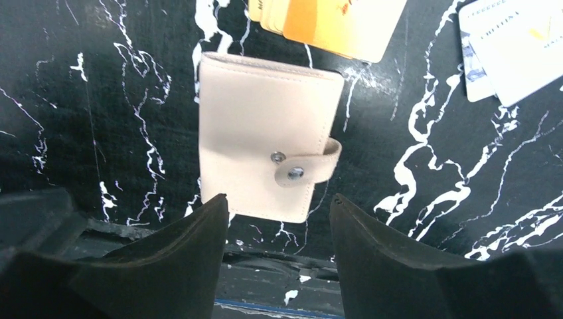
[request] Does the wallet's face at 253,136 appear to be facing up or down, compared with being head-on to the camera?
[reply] down
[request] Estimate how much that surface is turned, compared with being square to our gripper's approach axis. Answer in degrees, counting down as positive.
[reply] -16
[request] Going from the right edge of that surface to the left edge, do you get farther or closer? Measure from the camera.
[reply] farther
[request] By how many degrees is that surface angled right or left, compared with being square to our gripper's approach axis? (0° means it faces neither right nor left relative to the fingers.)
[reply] left by 9°
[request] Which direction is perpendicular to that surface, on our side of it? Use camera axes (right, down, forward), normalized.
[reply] (-0.13, 0.55, -0.82)
